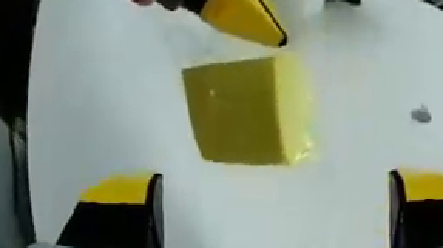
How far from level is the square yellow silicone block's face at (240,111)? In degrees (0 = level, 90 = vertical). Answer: 72°
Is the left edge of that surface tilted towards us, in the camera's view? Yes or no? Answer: no
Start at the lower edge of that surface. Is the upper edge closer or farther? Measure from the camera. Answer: closer
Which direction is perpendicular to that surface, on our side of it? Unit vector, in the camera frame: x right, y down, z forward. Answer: x=-0.62, y=0.27, z=-0.74
